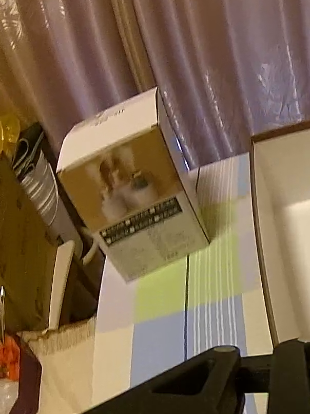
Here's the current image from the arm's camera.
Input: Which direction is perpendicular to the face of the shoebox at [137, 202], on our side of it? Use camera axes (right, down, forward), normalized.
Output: x=0.06, y=0.55, z=-0.83
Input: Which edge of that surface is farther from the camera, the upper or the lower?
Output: lower
